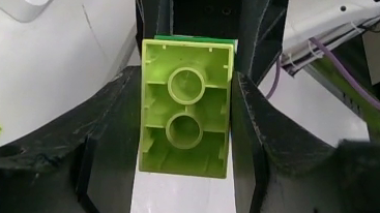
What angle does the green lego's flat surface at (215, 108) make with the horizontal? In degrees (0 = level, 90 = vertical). 58°
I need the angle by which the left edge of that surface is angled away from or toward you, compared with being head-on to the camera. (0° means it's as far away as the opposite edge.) away by 1°
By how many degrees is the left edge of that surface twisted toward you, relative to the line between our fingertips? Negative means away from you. -3
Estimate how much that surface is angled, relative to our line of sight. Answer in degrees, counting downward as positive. 12
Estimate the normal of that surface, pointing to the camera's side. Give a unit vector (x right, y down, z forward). [-0.08, 0.21, -0.98]
